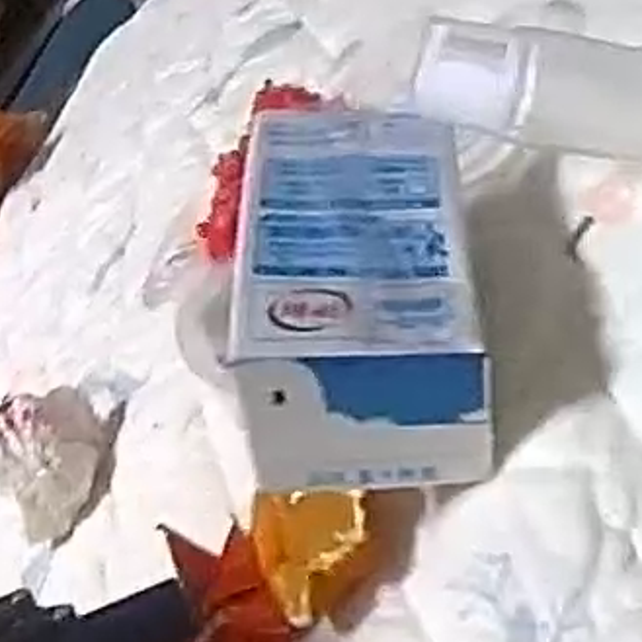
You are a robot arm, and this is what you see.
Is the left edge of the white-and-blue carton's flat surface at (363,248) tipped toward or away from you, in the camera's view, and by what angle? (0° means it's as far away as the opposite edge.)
1° away

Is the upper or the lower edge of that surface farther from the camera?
upper

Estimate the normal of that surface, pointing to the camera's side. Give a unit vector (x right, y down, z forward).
[-0.05, -0.76, -0.64]

